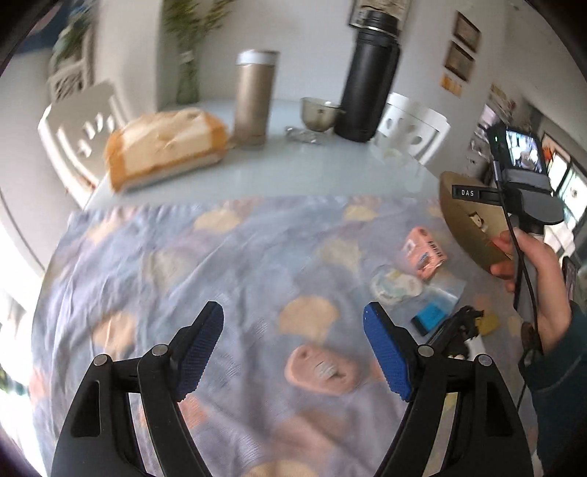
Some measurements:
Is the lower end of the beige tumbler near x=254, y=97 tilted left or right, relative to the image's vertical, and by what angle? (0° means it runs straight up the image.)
left by 6 deg

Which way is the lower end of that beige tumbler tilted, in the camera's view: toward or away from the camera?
away

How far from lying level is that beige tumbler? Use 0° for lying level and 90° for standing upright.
89 deg

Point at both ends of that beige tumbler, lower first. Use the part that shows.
x=250, y=146 and x=260, y=50

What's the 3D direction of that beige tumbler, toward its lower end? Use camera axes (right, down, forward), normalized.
[-0.16, 0.70, 0.70]

